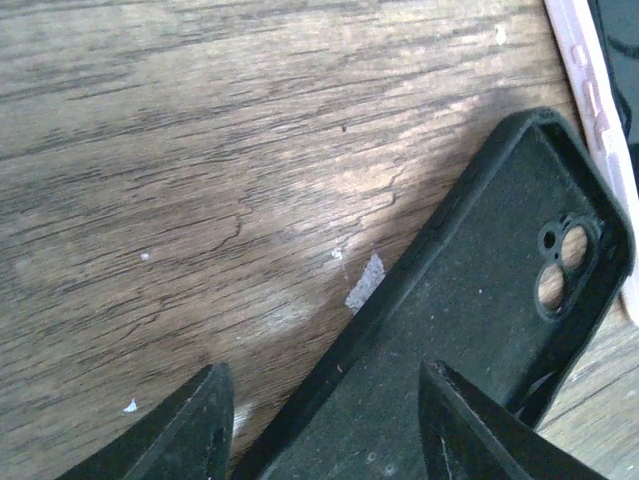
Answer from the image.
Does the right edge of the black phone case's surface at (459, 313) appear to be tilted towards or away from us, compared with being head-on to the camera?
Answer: away
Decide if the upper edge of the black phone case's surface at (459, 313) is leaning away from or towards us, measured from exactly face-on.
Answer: towards
